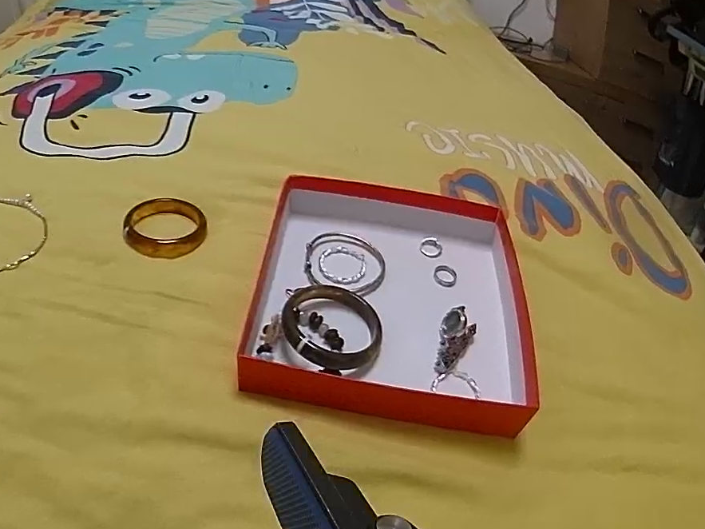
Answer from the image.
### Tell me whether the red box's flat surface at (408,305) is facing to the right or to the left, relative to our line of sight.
right

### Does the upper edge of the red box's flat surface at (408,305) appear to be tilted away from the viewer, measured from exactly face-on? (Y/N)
Y

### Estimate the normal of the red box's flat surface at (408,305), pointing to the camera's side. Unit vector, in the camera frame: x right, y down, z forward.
[0.14, -0.73, -0.67]

